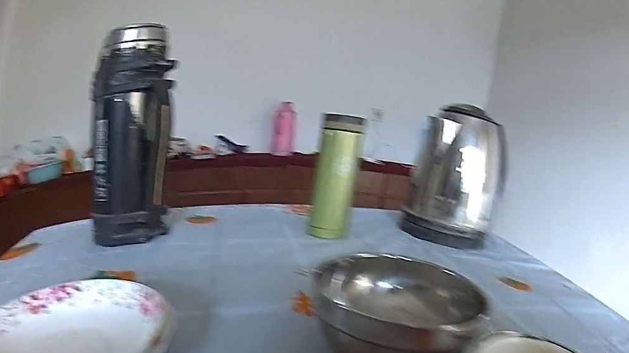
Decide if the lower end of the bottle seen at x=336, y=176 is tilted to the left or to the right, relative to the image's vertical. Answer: to the left
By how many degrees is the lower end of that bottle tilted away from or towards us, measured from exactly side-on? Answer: 5° away from us
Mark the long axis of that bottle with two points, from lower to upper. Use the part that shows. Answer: x=326, y=238 and x=347, y=115
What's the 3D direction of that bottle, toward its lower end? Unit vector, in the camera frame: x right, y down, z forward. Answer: x=-0.13, y=0.99, z=0.09
